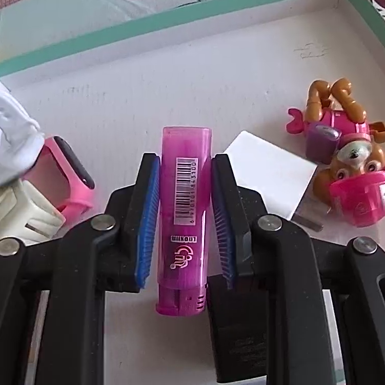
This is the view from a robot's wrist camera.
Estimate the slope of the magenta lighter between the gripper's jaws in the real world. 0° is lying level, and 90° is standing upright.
16 degrees

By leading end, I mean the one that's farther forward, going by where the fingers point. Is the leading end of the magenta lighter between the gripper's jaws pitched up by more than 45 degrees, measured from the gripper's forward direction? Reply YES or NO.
YES

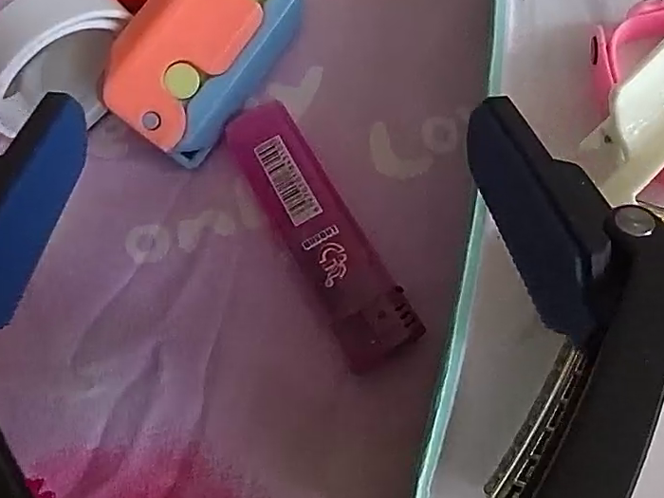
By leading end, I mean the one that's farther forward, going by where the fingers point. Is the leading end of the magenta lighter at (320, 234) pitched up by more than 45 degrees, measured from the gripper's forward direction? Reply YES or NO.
NO

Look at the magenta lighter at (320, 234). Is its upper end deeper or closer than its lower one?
deeper

